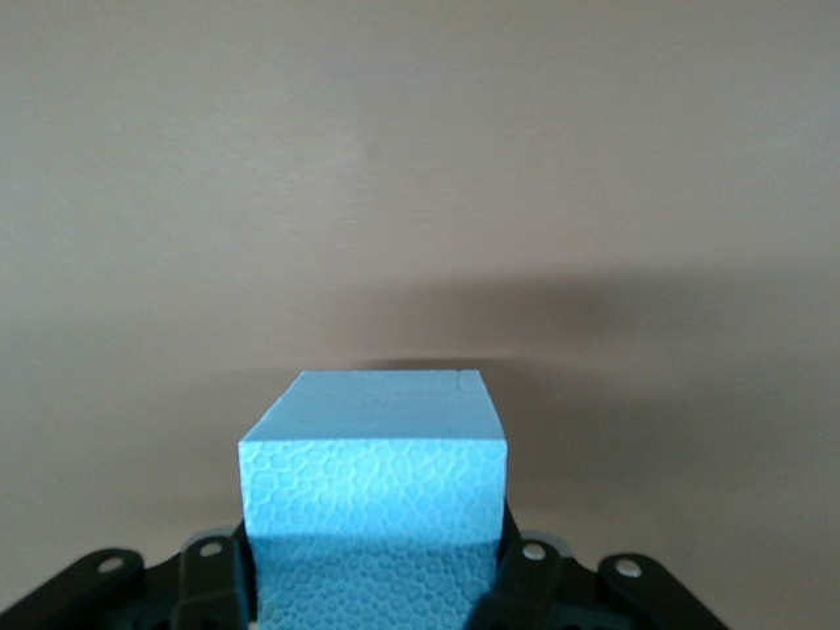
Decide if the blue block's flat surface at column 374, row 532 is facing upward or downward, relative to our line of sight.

down

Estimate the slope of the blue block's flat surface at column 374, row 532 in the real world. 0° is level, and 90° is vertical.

5°

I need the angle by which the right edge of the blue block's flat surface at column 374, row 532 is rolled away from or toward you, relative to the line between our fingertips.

1° away

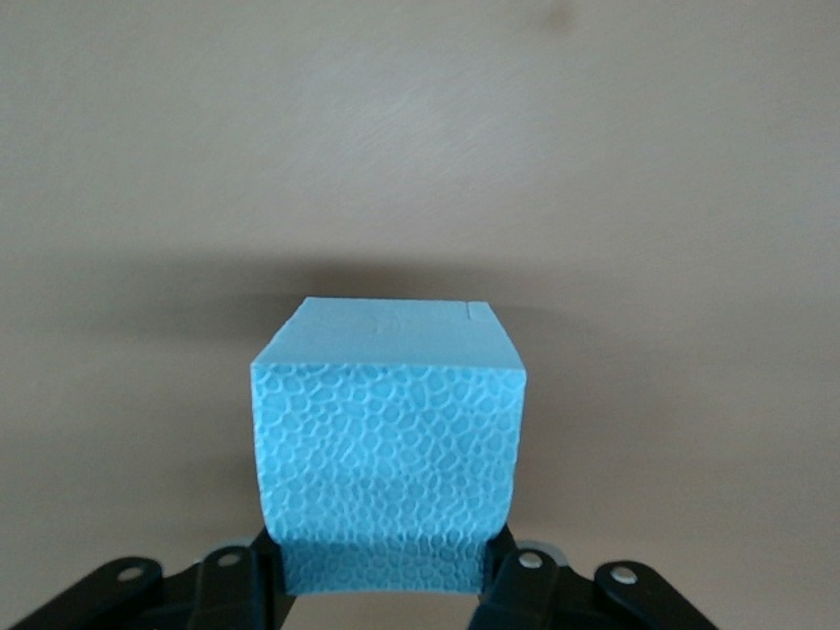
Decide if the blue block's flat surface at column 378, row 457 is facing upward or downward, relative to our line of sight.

down

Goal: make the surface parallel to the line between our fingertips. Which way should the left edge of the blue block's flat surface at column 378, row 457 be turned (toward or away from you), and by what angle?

turn it 2° away from me

